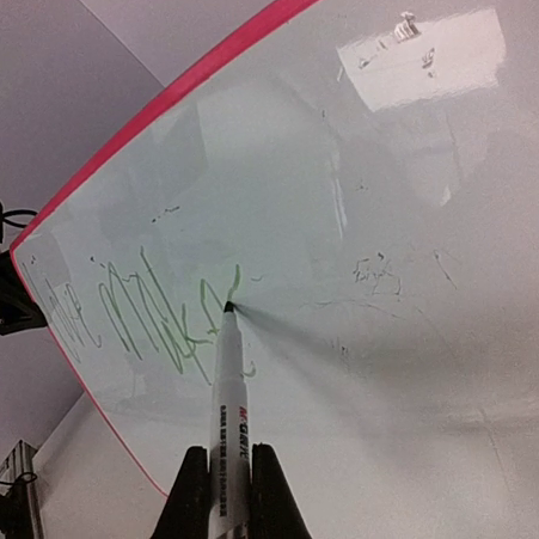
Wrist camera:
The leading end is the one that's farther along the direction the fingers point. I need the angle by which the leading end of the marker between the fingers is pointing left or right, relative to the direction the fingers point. 1 degree left
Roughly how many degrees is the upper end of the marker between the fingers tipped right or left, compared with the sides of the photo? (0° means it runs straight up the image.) 0 degrees
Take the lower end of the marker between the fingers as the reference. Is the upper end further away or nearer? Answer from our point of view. further away
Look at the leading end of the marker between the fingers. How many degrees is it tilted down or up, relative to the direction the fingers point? 2 degrees down
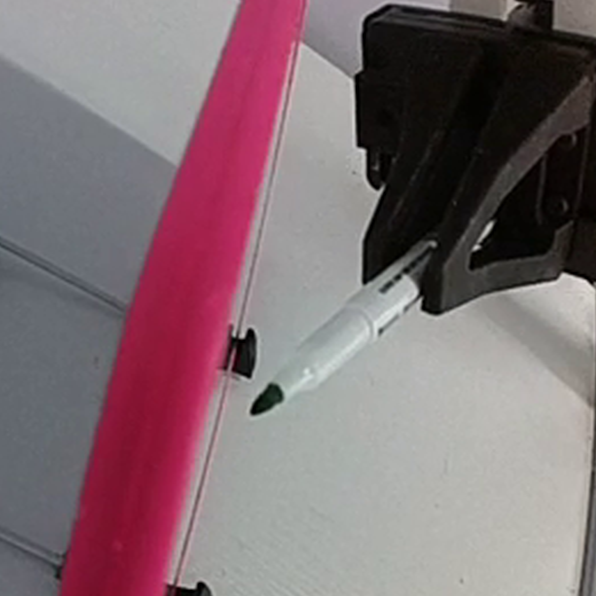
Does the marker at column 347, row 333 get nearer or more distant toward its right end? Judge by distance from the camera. more distant
